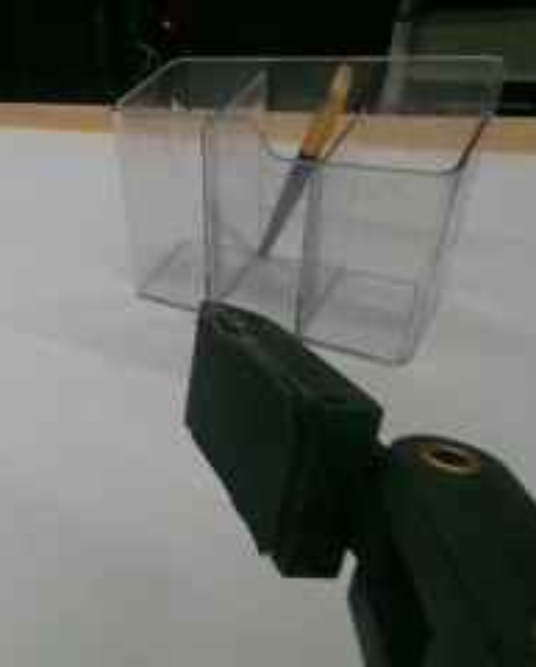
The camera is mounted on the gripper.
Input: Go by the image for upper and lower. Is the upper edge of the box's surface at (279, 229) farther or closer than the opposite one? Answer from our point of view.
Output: closer
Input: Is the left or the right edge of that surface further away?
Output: left
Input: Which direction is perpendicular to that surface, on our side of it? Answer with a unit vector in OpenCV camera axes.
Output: (-0.39, 0.61, -0.70)
